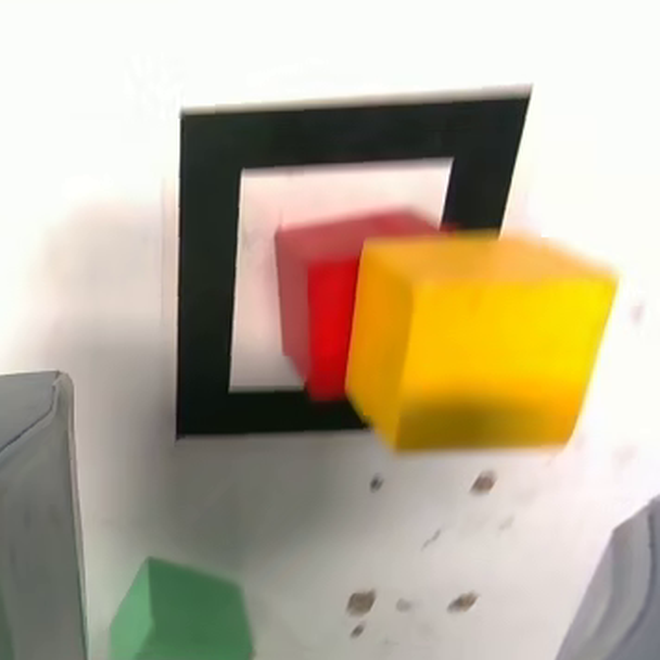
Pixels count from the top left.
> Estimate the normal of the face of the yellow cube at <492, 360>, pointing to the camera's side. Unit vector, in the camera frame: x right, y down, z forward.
x=0.25, y=0.34, z=-0.90
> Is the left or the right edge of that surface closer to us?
The left edge
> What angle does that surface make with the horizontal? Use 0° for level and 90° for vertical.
1 degree
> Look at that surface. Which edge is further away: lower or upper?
The lower edge
